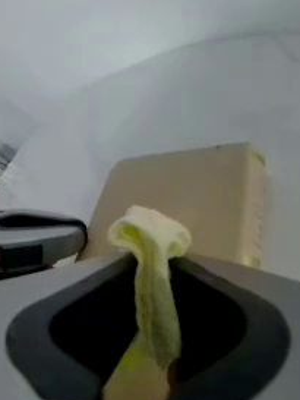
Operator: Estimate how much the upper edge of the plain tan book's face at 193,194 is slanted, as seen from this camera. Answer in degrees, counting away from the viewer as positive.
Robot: 26
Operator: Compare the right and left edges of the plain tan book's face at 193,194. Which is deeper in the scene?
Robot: left
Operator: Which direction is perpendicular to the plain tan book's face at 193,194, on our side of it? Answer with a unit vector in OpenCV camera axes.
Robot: (-0.57, -0.39, -0.72)
